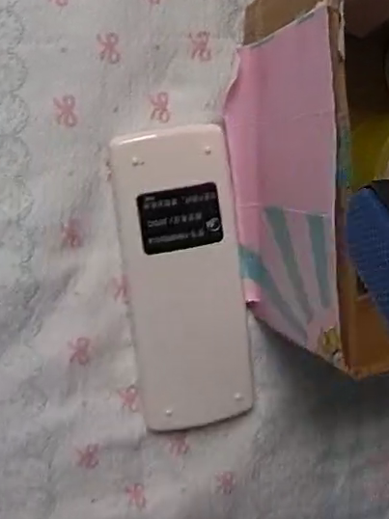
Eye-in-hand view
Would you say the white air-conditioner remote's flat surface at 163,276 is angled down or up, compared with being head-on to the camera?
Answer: down
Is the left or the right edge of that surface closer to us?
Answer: the left edge
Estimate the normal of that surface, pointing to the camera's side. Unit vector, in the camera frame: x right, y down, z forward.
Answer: x=0.27, y=0.12, z=-0.96
